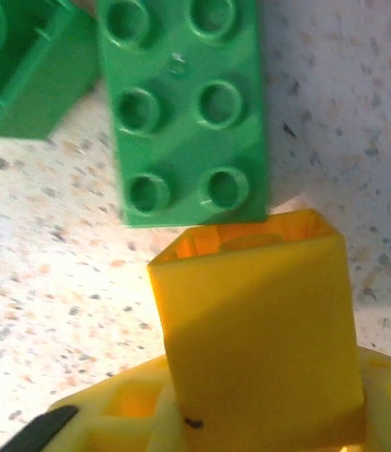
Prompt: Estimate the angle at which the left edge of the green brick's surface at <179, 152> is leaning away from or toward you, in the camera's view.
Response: 18° away

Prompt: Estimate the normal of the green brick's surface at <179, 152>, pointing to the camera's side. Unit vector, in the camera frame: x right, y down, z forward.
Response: x=-0.28, y=0.20, z=-0.94

